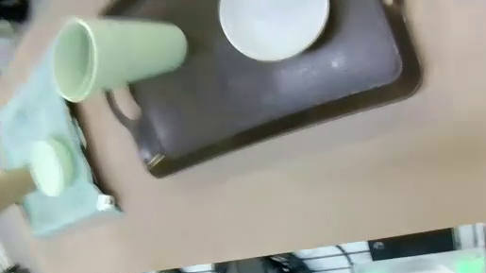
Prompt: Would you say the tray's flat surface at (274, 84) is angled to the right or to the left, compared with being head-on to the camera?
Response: to the left

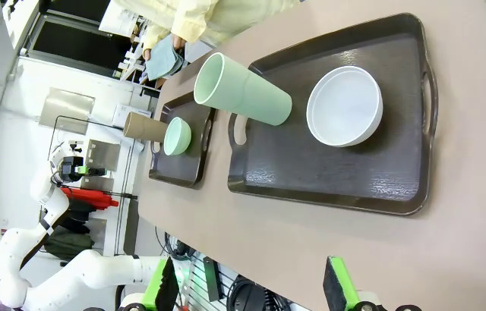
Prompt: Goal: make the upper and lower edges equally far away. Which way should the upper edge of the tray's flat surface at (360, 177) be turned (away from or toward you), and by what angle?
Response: turn it toward me by 11 degrees

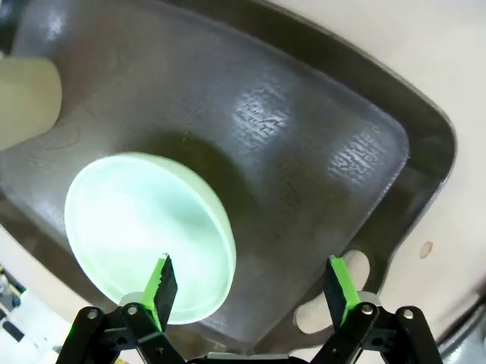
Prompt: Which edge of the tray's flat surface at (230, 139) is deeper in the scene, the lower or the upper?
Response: the lower edge

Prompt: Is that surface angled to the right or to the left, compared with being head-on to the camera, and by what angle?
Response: to the left by 14 degrees

